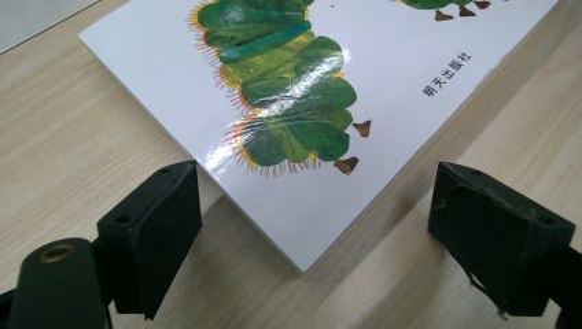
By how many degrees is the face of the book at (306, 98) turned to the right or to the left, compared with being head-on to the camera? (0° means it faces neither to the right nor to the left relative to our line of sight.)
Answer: To the right by 3°.
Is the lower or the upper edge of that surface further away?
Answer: The upper edge.
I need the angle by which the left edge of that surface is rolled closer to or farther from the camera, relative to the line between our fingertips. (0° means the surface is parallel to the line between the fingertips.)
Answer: 0°.
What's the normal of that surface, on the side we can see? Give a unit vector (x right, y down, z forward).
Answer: (0.00, -0.38, -0.93)
